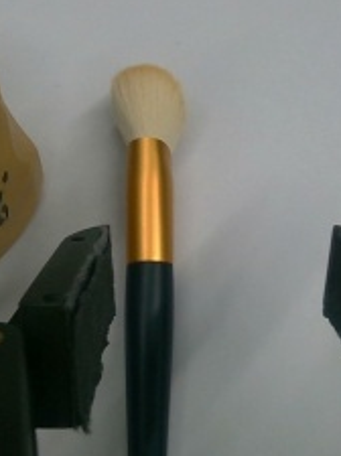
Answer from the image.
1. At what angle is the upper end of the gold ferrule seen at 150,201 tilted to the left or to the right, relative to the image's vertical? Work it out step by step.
Ends: upper 150,138; lower 149,262
Result: 0 degrees
